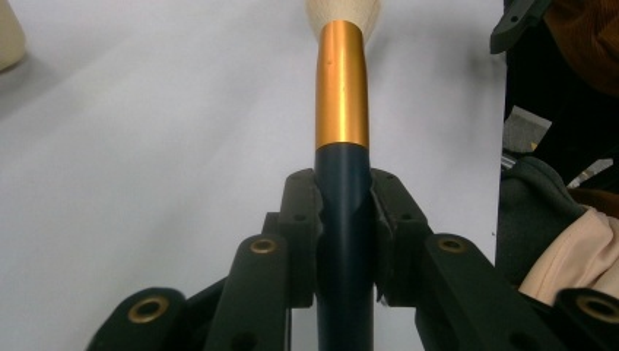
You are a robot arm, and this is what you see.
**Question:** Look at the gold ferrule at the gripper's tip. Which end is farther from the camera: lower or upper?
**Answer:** Upper.

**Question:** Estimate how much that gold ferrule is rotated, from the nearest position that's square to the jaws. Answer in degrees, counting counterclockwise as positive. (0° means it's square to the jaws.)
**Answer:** 0

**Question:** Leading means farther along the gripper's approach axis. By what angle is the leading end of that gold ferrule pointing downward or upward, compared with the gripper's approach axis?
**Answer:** 53° up.

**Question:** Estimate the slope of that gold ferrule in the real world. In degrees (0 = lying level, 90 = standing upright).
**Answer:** 15°.

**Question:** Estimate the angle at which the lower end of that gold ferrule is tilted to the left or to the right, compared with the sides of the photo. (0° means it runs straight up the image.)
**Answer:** 2° right.

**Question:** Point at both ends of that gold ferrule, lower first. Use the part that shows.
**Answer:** [345, 148] and [340, 20]

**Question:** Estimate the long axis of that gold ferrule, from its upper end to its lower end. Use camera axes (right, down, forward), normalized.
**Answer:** (0.00, 0.94, -0.33)

